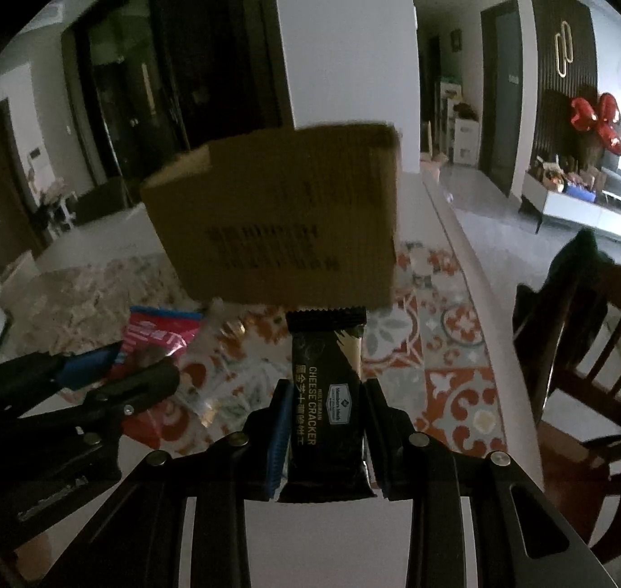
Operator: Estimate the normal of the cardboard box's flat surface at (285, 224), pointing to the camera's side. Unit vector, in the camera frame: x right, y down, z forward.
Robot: x=-0.20, y=0.70, z=-0.69
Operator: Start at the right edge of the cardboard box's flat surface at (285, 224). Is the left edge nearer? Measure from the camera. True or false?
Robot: false
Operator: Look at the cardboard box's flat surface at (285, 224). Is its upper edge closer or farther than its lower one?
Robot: closer
